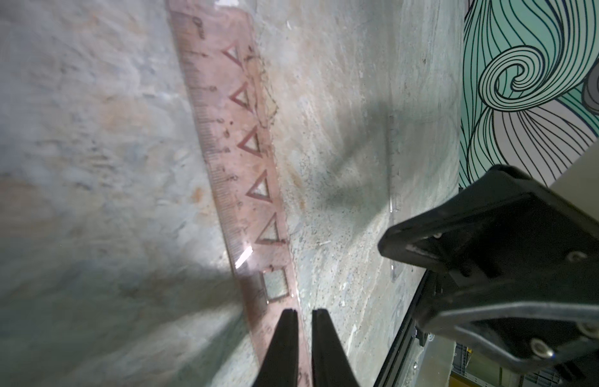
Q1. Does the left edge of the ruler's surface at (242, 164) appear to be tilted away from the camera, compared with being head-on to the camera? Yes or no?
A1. No.

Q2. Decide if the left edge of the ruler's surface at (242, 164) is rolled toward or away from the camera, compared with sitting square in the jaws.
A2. Toward the camera.

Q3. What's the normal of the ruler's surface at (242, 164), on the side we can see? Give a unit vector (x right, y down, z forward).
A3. (0.72, 0.07, -0.69)

